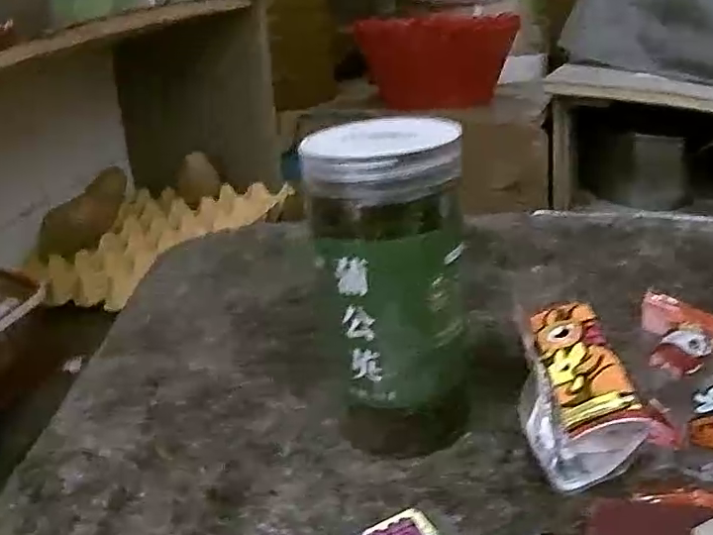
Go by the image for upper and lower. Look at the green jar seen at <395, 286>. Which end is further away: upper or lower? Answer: lower
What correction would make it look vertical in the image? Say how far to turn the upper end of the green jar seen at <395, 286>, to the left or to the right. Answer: turn it 7 degrees right
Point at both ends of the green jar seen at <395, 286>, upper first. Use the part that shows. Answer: <377, 118> and <418, 453>
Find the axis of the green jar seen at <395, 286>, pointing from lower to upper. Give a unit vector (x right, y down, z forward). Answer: x=-0.15, y=-0.92, z=-0.35
